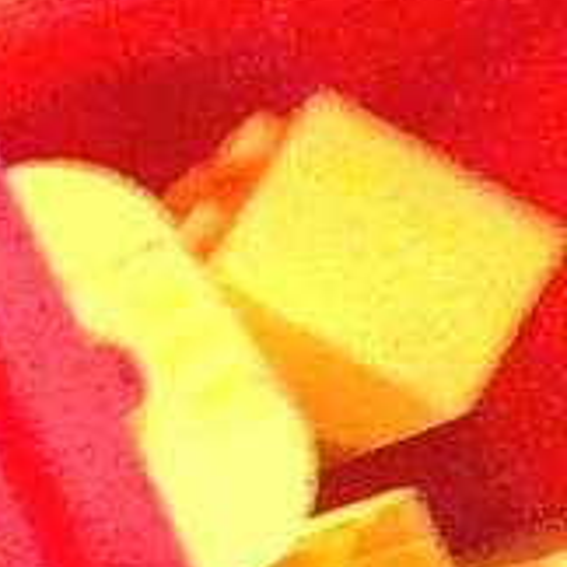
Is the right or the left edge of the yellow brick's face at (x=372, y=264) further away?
right

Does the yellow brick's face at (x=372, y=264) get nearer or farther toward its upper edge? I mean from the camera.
farther

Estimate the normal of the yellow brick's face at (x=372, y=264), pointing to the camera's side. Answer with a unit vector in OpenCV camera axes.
x=0.50, y=-0.35, z=-0.79

